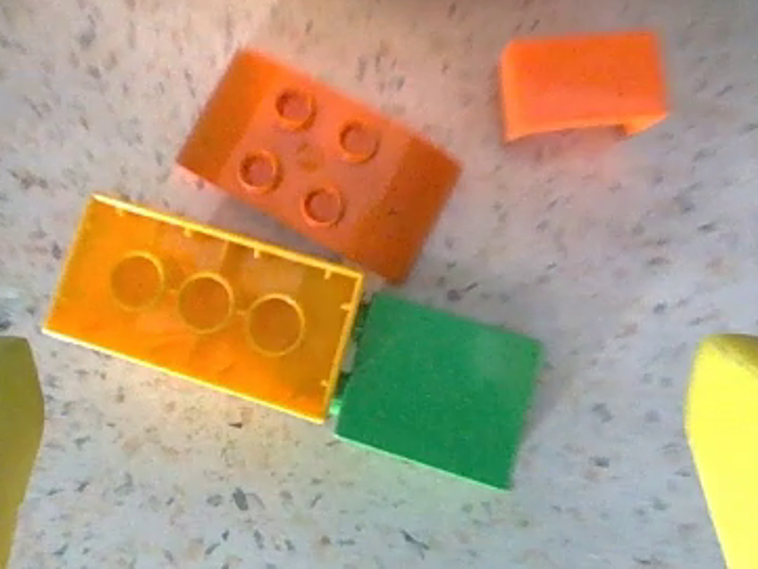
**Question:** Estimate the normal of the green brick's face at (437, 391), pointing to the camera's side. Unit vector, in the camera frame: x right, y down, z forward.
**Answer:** (-0.01, 0.03, -1.00)

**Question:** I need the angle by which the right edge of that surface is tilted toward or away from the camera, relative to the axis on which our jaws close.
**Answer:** 2 degrees toward

